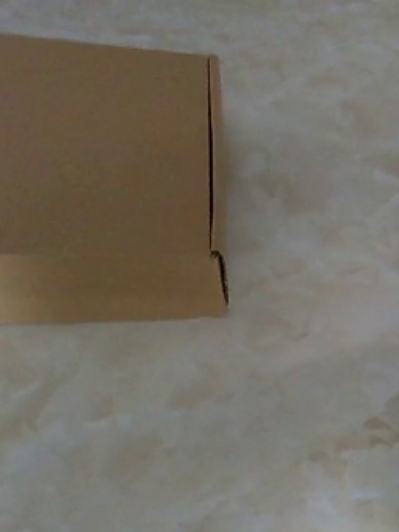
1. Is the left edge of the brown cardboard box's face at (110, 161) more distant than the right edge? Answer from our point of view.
yes
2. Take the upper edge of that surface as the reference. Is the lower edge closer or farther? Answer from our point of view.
closer
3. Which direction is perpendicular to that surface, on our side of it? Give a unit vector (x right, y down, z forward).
[-0.09, -0.58, -0.81]
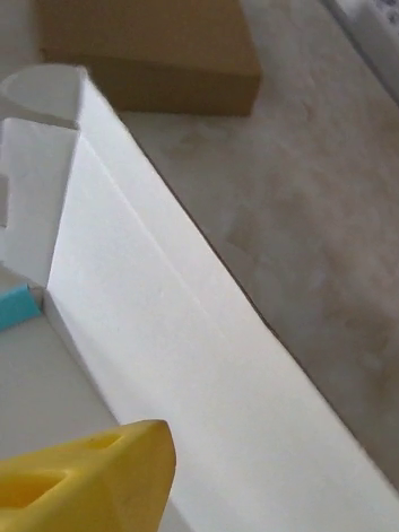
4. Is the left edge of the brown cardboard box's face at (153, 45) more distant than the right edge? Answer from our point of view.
no
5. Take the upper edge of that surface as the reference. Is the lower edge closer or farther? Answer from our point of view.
closer
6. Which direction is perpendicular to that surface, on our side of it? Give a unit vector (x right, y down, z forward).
[0.12, -0.40, -0.91]
